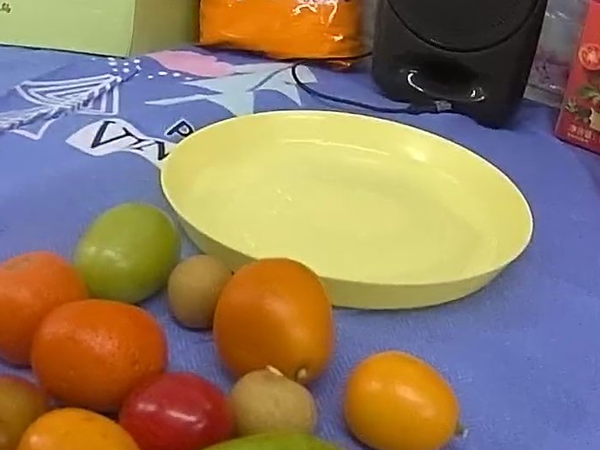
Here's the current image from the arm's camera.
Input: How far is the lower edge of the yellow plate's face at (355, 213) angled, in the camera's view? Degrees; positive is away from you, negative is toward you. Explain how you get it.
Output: Normal (right, down, forward): x=0.13, y=-0.86, z=-0.49
Result: -62
